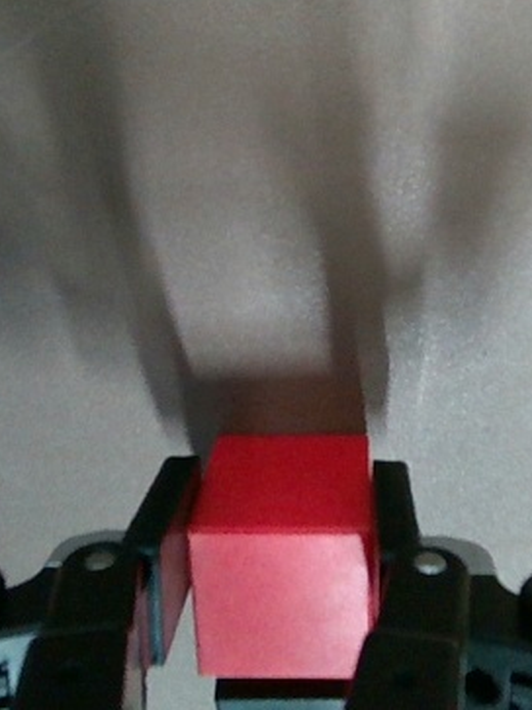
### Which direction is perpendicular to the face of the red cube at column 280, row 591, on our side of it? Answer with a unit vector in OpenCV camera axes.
x=-0.09, y=0.31, z=-0.94

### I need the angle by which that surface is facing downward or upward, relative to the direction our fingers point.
5 degrees down

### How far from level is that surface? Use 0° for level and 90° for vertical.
16 degrees

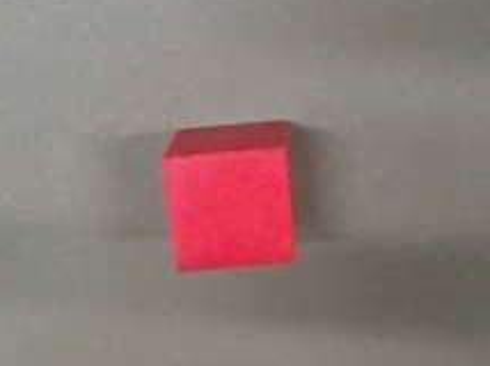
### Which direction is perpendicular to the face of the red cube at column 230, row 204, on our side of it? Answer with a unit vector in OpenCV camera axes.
x=-0.12, y=0.27, z=-0.96

